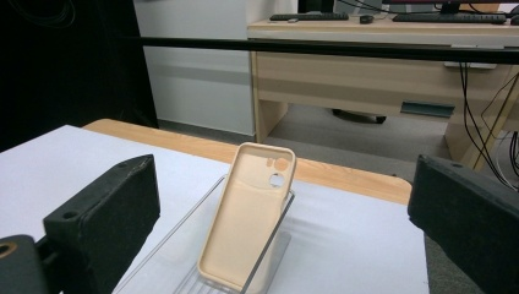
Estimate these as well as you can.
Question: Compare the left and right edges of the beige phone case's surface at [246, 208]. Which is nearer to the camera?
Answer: right

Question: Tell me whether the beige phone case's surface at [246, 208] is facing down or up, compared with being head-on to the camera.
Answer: up

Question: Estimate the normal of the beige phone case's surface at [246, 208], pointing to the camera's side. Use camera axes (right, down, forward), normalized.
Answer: [-0.23, -0.45, -0.86]

